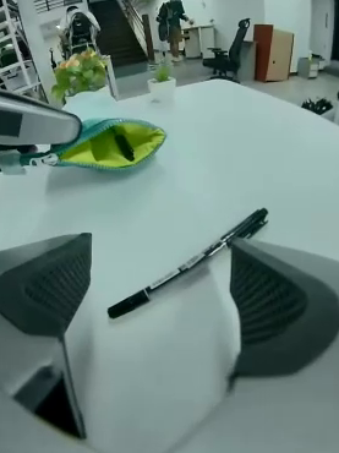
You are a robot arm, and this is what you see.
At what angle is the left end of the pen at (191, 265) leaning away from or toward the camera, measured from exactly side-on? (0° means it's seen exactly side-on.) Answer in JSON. {"direction": "toward", "degrees": 16}
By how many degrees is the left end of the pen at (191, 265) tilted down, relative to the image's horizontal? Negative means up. 33
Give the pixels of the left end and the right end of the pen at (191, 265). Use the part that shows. (107, 312) and (265, 209)
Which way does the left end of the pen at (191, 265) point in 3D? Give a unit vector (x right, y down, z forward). x=-0.85, y=0.48, z=-0.23
